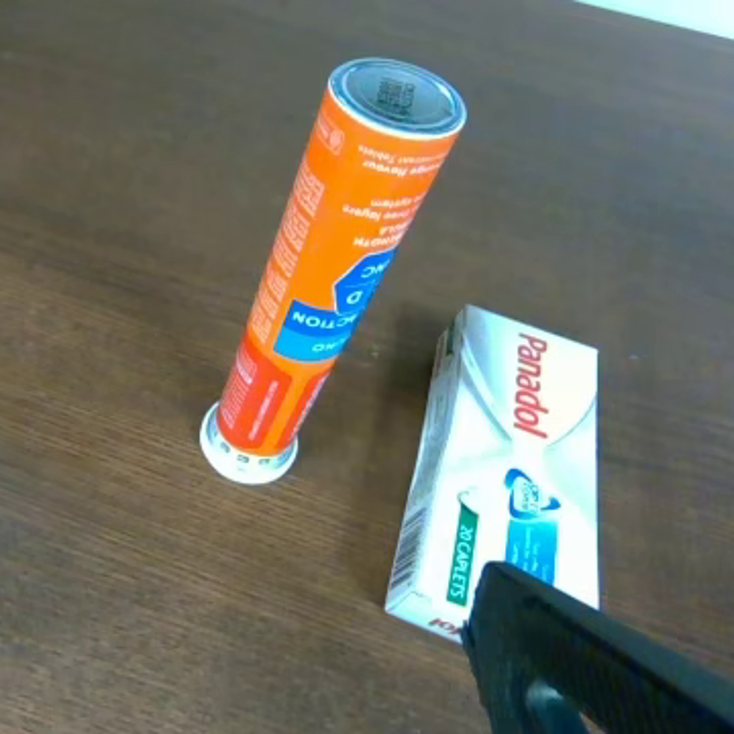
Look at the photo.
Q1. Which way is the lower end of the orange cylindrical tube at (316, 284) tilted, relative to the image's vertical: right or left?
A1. Left

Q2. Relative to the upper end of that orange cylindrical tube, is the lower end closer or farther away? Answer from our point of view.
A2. Farther away

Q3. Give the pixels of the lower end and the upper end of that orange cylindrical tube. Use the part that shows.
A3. (228, 476) and (414, 66)

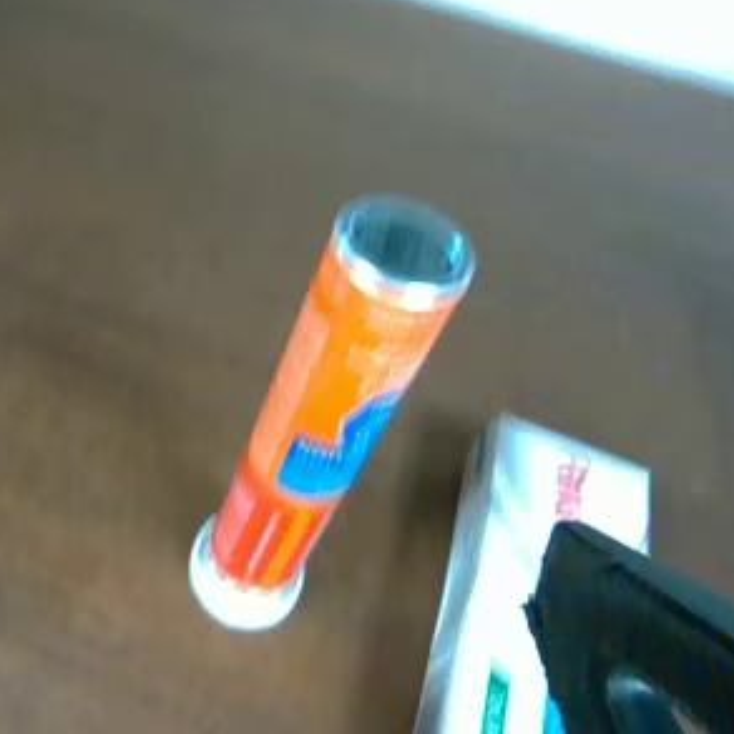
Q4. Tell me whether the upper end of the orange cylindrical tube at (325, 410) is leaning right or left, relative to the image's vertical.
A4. Right

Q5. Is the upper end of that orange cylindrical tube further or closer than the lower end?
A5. Closer

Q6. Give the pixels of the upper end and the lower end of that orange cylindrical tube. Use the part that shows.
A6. (425, 205) and (222, 619)

